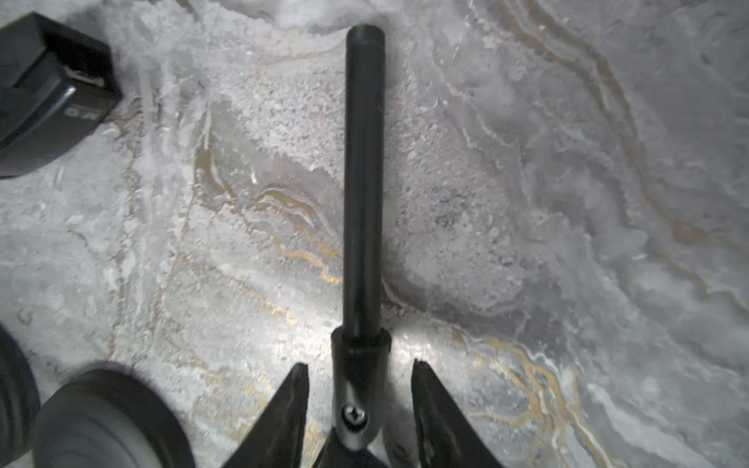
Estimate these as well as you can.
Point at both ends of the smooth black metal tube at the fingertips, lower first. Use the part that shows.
[360, 339] and [365, 25]
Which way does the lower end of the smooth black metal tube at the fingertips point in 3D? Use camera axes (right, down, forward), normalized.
x=-0.02, y=1.00, z=0.09
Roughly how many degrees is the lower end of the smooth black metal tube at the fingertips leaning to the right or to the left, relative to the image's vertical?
to the left by 1 degree
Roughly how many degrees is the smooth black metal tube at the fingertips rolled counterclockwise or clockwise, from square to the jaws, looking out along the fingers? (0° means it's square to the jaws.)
clockwise by 1 degree
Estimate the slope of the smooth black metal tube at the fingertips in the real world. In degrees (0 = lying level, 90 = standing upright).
3 degrees
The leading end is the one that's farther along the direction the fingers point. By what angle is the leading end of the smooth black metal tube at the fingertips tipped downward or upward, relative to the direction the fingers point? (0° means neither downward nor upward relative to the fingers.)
upward by 68 degrees
